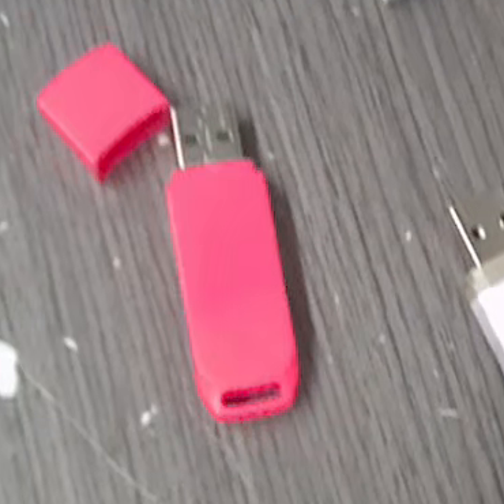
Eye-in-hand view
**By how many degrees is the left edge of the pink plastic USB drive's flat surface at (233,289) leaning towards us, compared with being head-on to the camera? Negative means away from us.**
0

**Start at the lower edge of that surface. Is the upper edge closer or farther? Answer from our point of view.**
Farther

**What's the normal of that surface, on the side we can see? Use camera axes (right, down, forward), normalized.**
[0.03, -0.31, -0.95]

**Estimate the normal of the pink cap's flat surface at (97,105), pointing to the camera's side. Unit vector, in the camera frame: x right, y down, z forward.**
[-0.02, -0.34, -0.94]

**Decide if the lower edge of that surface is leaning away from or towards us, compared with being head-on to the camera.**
Towards

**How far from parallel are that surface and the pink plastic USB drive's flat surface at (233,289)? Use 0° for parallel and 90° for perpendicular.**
3°

